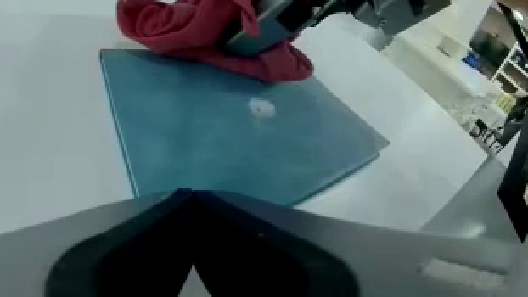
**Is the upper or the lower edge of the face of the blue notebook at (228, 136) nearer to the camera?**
The lower edge

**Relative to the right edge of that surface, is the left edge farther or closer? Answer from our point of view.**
Closer

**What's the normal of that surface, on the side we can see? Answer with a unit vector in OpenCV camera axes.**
[0.45, -0.62, -0.64]

